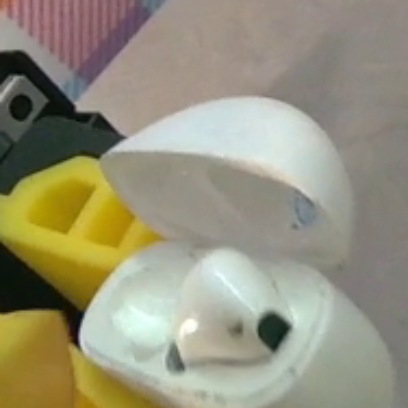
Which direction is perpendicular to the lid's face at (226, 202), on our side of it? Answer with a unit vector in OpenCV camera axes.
[-0.60, 0.66, -0.44]
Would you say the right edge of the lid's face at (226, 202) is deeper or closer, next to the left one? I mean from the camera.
Closer
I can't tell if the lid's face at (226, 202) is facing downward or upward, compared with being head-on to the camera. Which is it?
Downward
